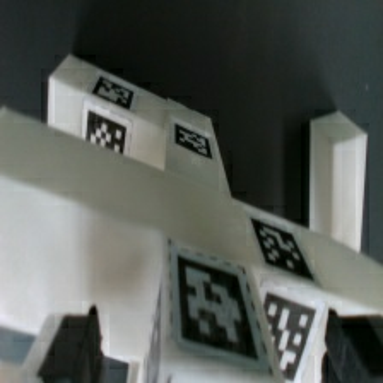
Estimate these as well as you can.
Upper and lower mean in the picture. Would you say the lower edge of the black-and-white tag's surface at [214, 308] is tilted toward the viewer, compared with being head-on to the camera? Yes.
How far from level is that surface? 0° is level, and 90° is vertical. 89 degrees.
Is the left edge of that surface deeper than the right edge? No.
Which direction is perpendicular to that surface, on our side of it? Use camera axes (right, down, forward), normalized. x=0.27, y=-0.88, z=-0.39
